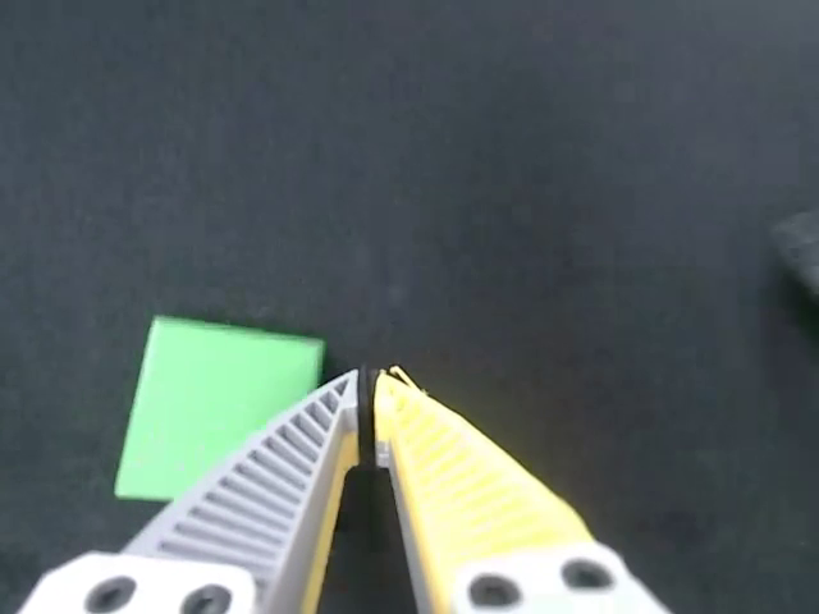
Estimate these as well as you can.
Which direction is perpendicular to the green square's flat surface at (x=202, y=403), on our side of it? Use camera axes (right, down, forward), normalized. [0.25, -0.19, -0.95]
